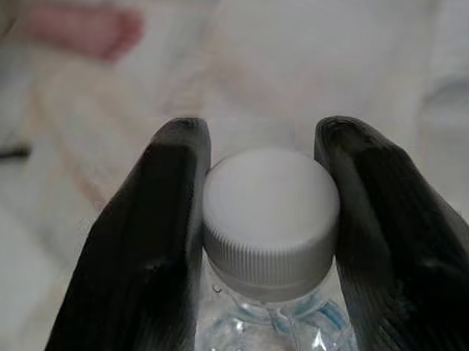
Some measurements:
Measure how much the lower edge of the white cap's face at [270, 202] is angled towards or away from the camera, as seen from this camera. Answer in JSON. {"direction": "towards", "degrees": 41}
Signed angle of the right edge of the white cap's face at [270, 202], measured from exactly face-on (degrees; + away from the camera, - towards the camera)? -1
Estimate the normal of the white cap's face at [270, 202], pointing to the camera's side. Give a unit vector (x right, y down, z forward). (-0.07, -0.70, -0.71)
